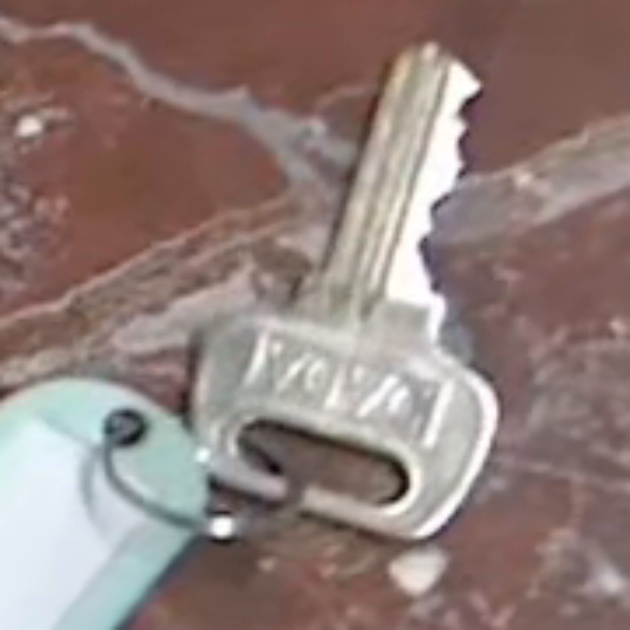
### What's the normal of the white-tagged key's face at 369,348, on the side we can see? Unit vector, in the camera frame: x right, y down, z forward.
(0.12, -0.33, -0.94)

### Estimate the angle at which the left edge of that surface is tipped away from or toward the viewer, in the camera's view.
8° toward the viewer.

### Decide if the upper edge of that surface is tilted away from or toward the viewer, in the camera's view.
Away from the viewer.

